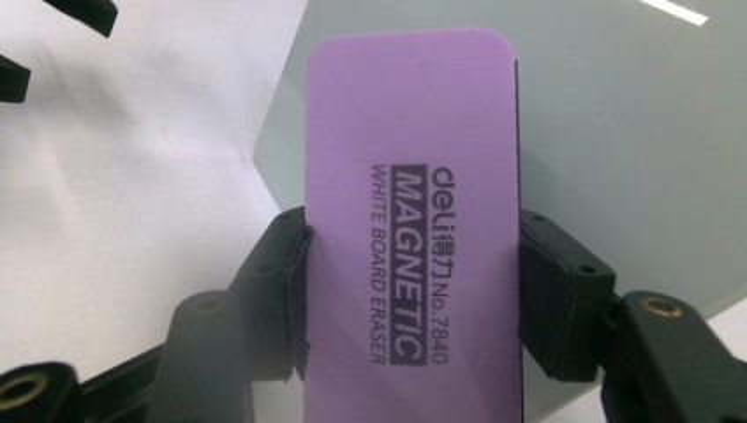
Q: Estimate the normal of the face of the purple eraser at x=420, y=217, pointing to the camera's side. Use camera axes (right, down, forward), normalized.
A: (-0.16, -0.08, -0.98)
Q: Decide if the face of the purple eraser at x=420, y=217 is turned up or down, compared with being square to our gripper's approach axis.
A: Up
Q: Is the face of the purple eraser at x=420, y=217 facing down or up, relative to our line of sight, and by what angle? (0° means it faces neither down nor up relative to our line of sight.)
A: Up by 4 degrees
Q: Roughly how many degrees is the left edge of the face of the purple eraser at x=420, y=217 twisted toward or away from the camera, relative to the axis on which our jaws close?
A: Away by 9 degrees
